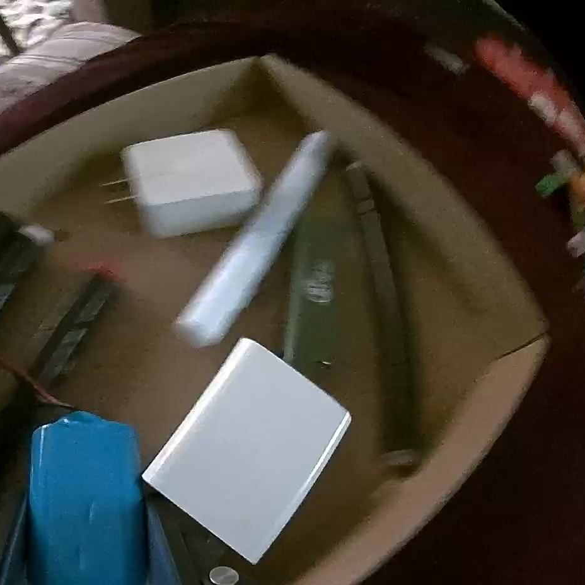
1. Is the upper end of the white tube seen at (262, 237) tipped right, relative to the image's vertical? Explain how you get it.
Ends: upper (326, 131); lower (191, 343)
Result: yes
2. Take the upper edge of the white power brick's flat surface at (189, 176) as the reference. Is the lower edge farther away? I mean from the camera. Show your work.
Normal (right, down, forward): x=0.24, y=-0.48, z=-0.84
Result: no
